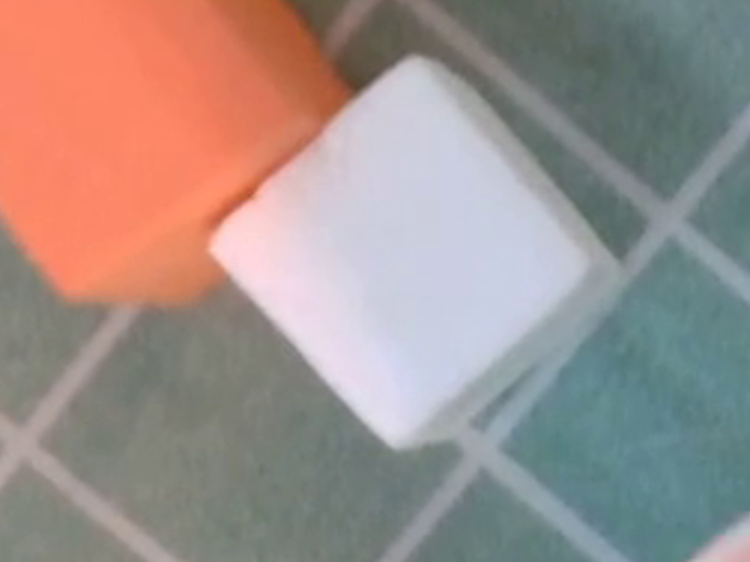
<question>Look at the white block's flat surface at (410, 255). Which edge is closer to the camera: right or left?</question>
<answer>right</answer>
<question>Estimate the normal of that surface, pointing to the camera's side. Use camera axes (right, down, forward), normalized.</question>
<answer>(-0.23, -0.03, -0.97)</answer>
